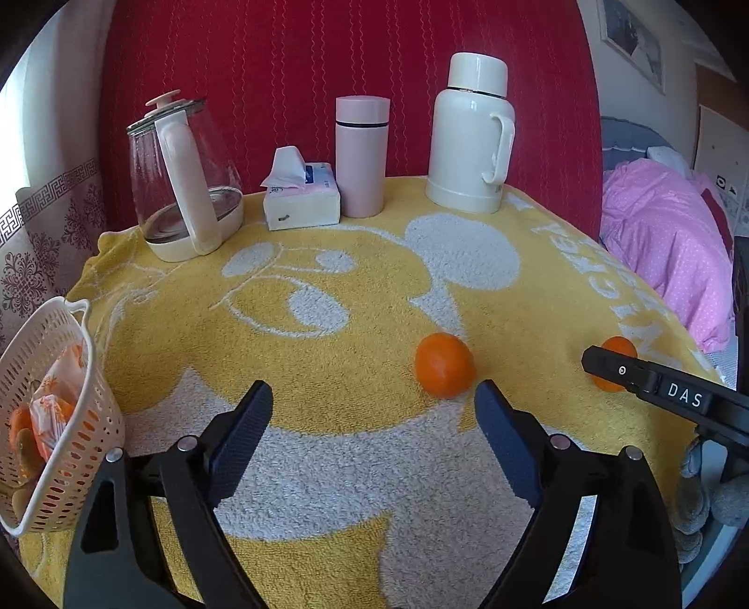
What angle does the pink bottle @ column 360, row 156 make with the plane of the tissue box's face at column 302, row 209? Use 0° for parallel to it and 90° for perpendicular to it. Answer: 5°
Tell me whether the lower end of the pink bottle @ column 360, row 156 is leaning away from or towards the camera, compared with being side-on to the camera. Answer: Away
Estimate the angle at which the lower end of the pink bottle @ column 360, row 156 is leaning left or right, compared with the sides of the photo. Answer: 0°
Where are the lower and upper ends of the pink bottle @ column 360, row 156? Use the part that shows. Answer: column 360, row 217 and column 360, row 95
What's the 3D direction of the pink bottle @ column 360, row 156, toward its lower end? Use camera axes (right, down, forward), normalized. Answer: [-0.02, 0.69, 0.72]
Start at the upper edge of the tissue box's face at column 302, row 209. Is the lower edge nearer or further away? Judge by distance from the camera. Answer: Further away
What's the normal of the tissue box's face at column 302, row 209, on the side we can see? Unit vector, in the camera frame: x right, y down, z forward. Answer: [0.20, 0.64, -0.74]
